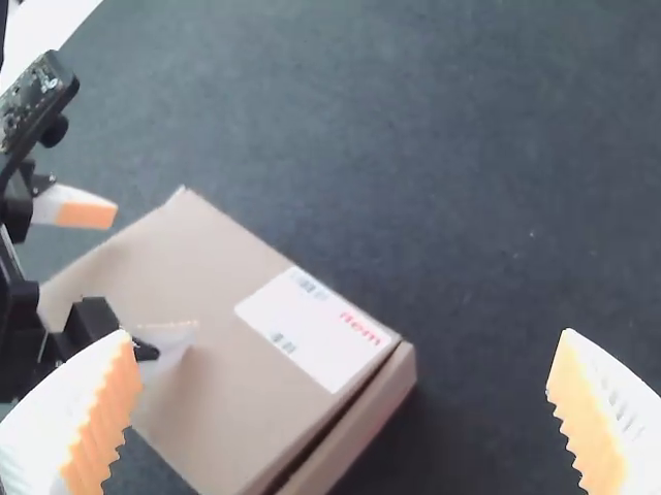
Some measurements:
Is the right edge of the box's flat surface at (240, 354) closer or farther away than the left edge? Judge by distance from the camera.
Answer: Closer.
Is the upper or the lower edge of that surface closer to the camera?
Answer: Lower.
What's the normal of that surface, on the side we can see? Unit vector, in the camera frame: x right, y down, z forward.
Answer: [-0.15, -0.46, -0.88]
